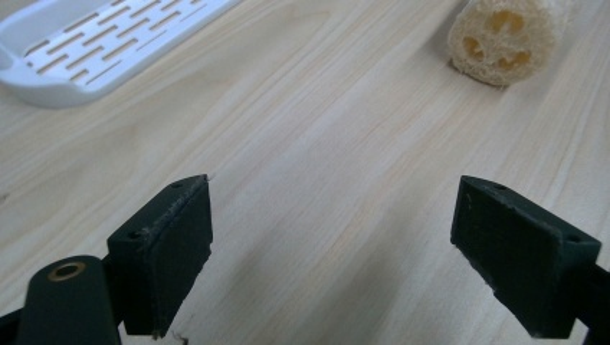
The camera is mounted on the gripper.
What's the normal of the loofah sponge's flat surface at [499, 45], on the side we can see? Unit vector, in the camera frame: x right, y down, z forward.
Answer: x=-0.60, y=0.71, z=-0.38
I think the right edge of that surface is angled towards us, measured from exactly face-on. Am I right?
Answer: Yes.
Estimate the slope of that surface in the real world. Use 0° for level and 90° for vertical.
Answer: 90 degrees.
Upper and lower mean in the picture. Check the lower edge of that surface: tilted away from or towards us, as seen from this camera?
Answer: Away.
